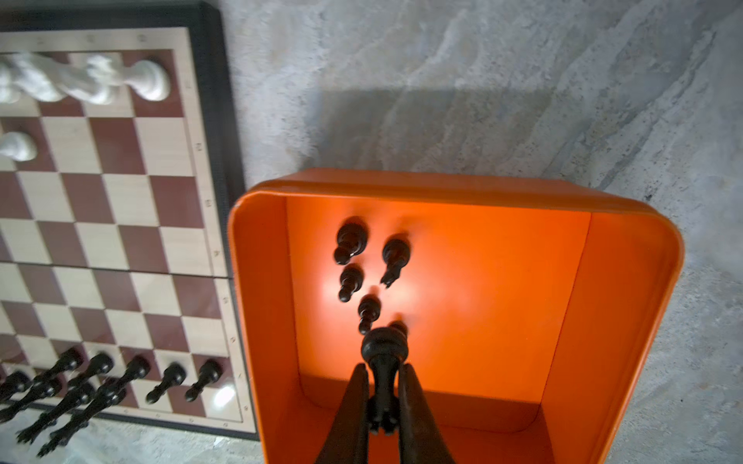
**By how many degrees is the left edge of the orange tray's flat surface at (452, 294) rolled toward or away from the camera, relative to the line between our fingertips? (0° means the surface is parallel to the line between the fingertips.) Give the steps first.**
Normal (right, down, forward): (-0.14, 0.32, -0.94)
Line between the fingertips: (1.00, 0.00, -0.03)
Result: 7 degrees away

